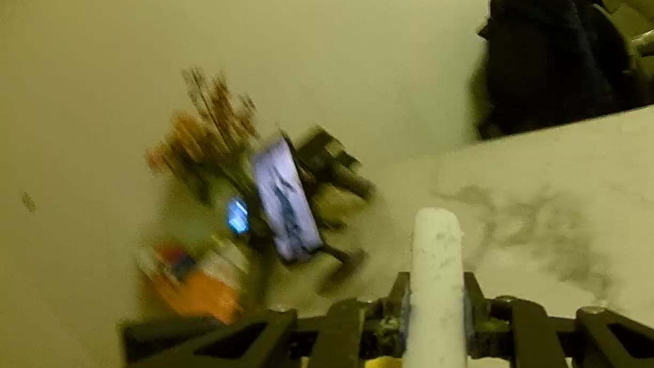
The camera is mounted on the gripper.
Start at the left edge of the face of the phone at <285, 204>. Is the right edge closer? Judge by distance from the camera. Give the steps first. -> Normal (right, down, forward): x=-0.55, y=-0.04, z=-0.84
Result: yes
